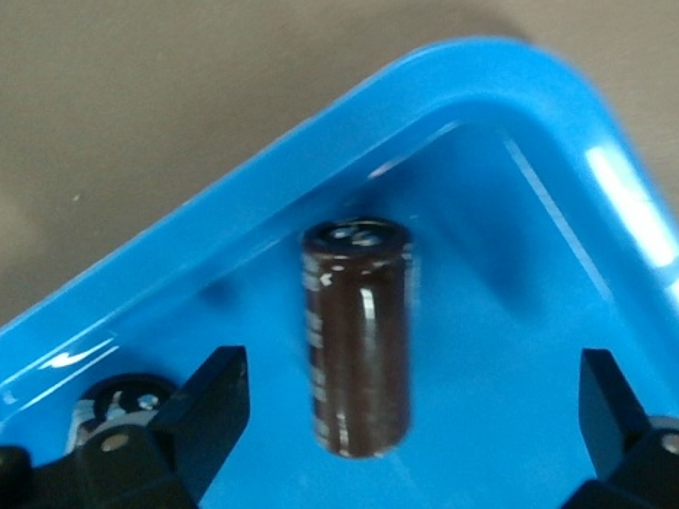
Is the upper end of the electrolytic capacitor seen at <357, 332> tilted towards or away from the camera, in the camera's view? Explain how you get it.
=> Ends: upper <354, 217>; lower <360, 459>
Axis, lower to upper (right, down, forward): (-0.04, -0.93, -0.37)
Result: Towards
